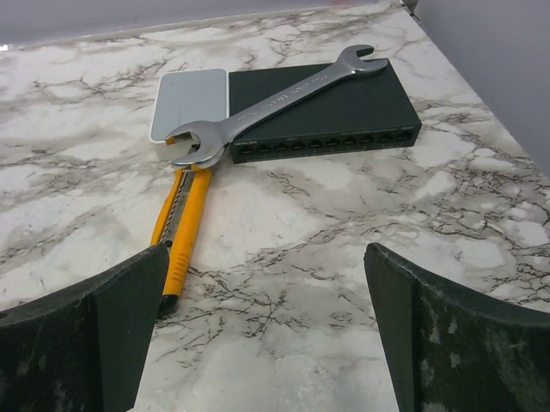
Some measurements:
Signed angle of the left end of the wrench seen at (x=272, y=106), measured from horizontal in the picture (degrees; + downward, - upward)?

29

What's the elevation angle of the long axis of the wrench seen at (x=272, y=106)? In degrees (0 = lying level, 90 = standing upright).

0°

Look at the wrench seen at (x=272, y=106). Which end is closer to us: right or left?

the left end

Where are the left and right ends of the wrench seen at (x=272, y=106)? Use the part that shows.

(x=171, y=161) and (x=382, y=46)

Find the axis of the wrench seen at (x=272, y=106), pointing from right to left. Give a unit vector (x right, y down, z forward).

x=-0.78, y=0.53, z=-0.33

